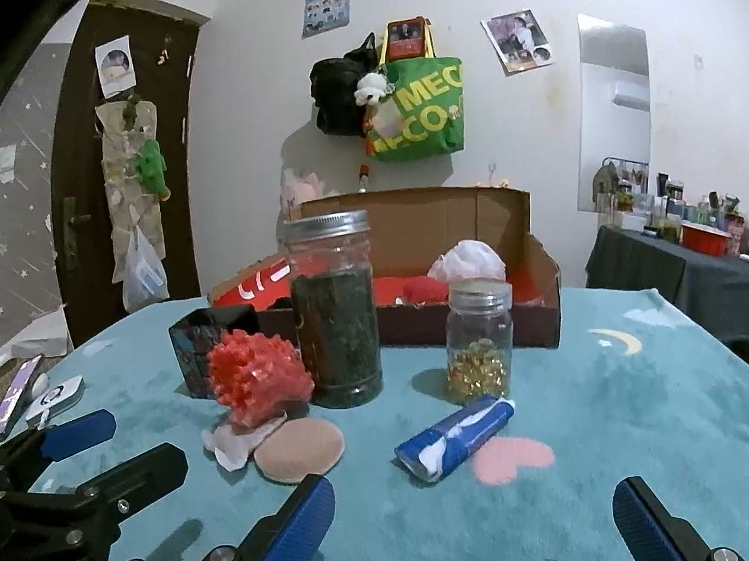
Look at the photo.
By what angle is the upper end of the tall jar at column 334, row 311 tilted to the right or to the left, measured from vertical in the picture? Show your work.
Ends: upper column 325, row 214; lower column 350, row 407
Result: 7° to the left
